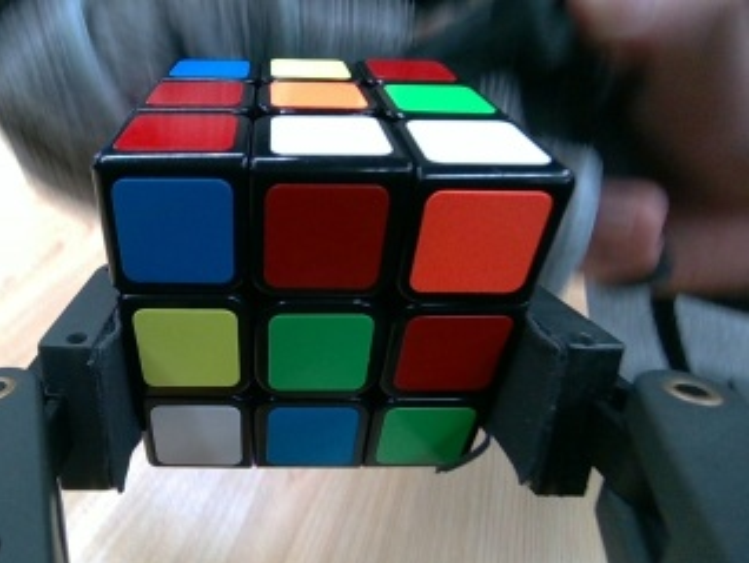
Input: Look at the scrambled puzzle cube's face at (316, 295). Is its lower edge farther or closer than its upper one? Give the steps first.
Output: Normal (right, down, forward): x=0.17, y=0.52, z=-0.84
Result: Farther
